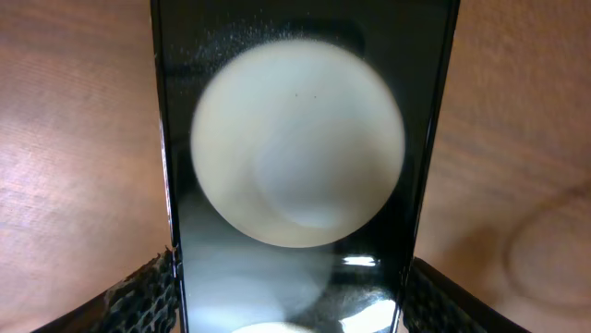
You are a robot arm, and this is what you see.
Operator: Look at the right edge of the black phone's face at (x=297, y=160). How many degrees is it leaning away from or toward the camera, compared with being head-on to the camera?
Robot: away by 1 degree
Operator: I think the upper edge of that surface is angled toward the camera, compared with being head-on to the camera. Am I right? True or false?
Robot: true
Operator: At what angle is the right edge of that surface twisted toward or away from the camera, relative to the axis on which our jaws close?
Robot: away by 1 degree
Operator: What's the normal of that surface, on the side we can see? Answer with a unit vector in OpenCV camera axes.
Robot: (0.01, 0.24, -0.97)
